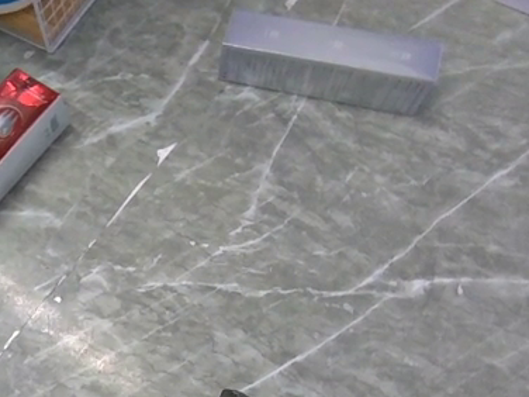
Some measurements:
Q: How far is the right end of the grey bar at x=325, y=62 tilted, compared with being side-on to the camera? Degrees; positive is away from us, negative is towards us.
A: 2
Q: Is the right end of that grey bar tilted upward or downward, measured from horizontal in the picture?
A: down
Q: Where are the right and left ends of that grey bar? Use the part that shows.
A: x=436, y=83 and x=224, y=42
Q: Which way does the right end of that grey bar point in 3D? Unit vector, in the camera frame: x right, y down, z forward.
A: (0.96, 0.27, 0.01)
